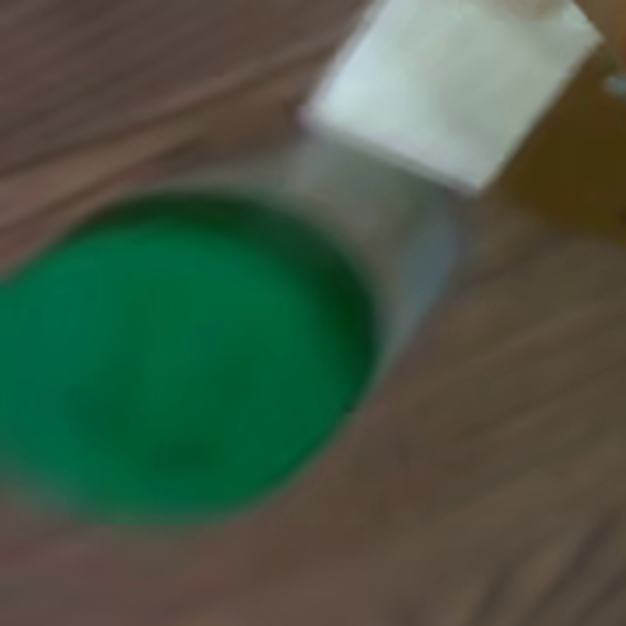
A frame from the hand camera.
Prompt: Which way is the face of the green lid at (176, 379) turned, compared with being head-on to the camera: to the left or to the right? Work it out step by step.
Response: Normal (right, down, forward): [-0.30, 0.41, -0.86]
Result: To the left

